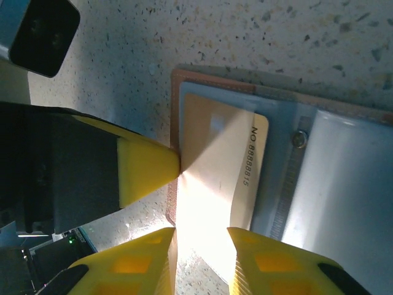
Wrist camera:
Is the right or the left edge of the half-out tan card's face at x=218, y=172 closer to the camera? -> The right edge.
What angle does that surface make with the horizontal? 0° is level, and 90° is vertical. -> 1°.
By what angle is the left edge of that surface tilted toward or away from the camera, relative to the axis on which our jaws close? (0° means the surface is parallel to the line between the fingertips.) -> 47° away from the camera.
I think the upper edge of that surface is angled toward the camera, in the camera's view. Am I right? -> Yes.
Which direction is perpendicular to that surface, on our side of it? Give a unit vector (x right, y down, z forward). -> x=-0.74, y=0.22, z=-0.64
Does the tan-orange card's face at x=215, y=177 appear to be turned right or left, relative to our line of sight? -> Left.
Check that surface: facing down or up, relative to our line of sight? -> Down.
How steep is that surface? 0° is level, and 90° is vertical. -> 1°.
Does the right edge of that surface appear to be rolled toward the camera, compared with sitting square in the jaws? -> Yes.
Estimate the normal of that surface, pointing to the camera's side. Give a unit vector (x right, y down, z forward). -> x=-0.74, y=0.22, z=-0.64
